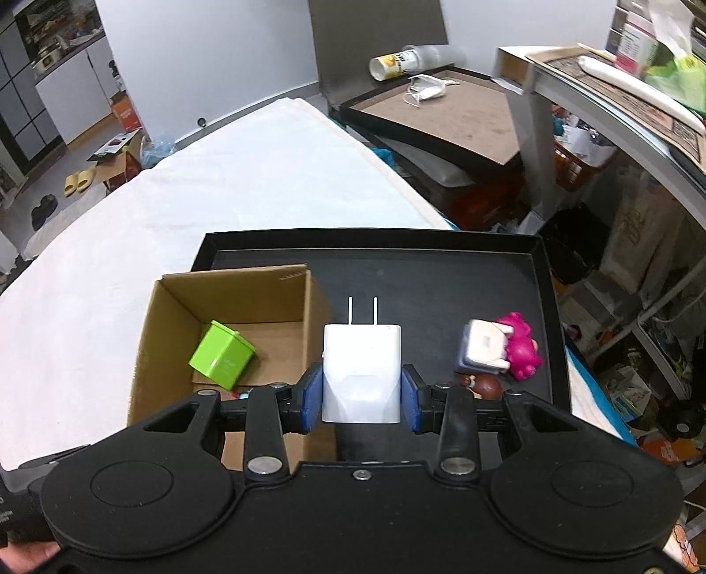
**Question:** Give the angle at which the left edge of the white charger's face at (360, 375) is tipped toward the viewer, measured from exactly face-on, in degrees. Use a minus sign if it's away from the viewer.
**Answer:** -2

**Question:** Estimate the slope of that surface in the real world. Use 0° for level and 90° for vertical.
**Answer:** 14°.

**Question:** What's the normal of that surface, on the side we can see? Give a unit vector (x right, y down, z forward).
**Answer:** [-0.06, -0.30, -0.95]

